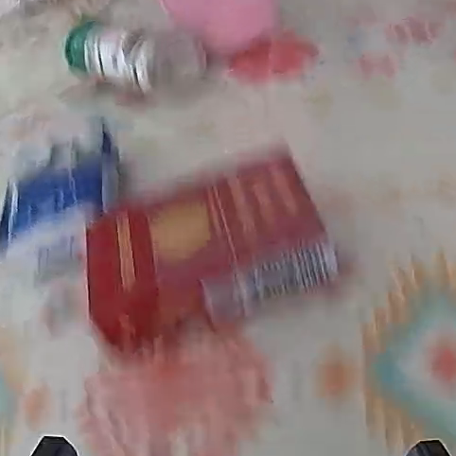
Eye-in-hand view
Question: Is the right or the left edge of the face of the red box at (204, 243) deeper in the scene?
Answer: the left edge

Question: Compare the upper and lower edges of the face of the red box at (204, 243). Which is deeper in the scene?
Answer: the upper edge

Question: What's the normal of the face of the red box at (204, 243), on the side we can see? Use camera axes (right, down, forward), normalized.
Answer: (-0.29, -0.66, -0.69)

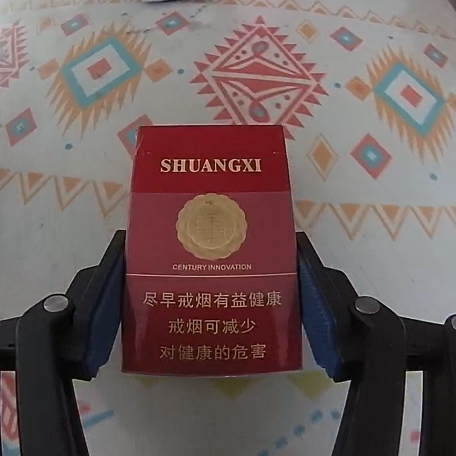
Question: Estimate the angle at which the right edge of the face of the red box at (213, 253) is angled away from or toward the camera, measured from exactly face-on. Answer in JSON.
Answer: {"direction": "none", "degrees": 0}

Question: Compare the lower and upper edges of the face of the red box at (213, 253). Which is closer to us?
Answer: the lower edge

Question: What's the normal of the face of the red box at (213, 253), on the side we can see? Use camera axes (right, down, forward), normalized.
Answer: (0.04, -0.25, -0.97)

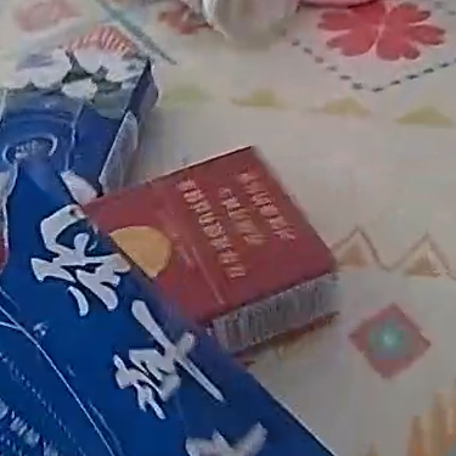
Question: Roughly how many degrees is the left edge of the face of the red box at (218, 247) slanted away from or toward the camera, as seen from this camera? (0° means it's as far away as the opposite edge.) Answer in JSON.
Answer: {"direction": "away", "degrees": 8}

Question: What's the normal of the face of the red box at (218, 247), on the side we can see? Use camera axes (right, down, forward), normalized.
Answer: (-0.09, -0.69, -0.72)

